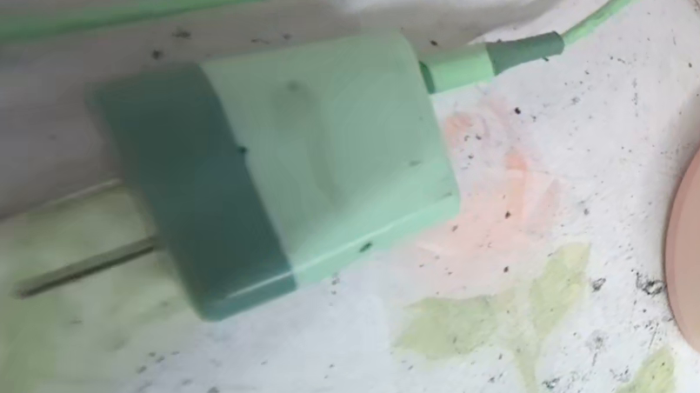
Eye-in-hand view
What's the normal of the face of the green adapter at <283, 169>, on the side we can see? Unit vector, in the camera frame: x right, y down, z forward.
(0.27, 0.15, -0.95)
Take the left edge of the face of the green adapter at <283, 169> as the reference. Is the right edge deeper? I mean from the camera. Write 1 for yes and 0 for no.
1
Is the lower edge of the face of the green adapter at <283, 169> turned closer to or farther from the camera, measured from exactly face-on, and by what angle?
farther from the camera by 7 deg
